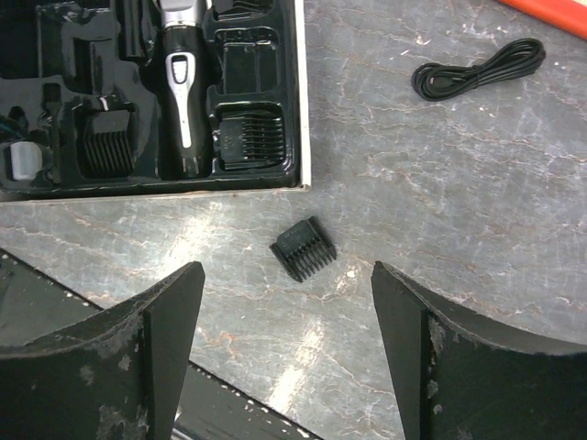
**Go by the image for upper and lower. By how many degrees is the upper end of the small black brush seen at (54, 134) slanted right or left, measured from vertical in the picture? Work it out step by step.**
Ends: upper (51, 83); lower (57, 183)
Result: 3 degrees left

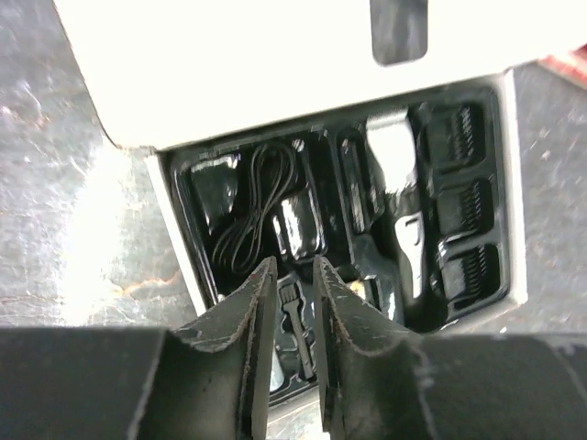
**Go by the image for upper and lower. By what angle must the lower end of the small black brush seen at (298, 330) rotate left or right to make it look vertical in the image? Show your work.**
Ends: lower (310, 378); upper (286, 285)
Result: turn it 15 degrees left

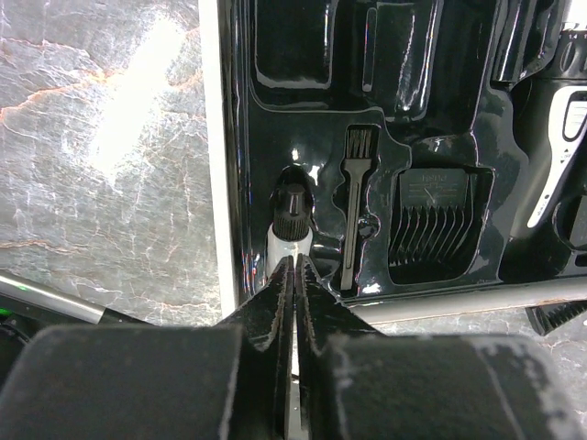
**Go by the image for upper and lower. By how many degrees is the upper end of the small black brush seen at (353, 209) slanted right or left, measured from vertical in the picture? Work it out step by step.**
Ends: upper (361, 126); lower (345, 290)
Result: 5 degrees right

